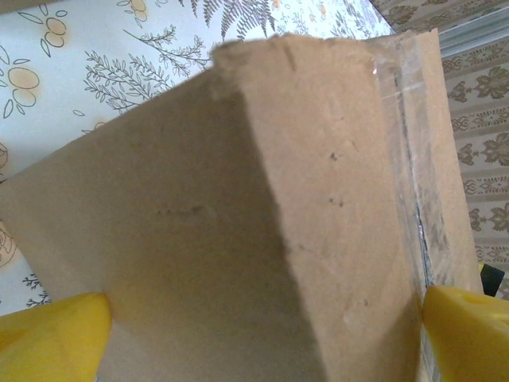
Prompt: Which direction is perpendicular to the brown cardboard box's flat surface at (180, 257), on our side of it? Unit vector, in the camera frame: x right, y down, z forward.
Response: [-0.52, 0.37, -0.77]

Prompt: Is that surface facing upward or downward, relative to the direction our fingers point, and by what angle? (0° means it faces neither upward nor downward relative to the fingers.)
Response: 1 deg up

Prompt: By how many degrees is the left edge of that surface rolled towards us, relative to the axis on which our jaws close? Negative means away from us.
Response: -31

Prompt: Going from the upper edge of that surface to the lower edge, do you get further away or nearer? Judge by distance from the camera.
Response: Further away

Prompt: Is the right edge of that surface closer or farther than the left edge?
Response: Closer

